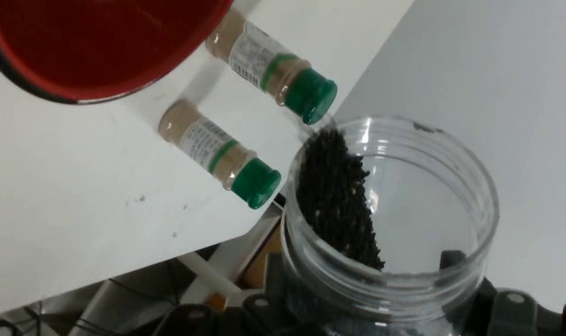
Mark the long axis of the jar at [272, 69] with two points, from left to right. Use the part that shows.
[215, 26] and [328, 110]
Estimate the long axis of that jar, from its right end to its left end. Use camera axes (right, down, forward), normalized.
x=-0.76, y=-0.59, z=0.26
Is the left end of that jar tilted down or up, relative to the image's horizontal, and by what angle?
37 degrees up
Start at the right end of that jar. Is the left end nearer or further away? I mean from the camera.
further away
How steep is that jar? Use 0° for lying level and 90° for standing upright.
90 degrees
